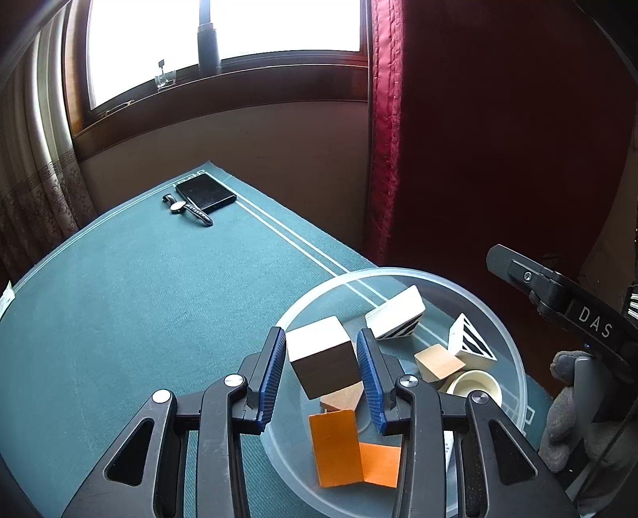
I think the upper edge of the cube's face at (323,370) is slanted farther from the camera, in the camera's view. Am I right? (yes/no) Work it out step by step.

Normal (right, down, forward): x=0.22, y=0.19, z=-0.96
Result: no

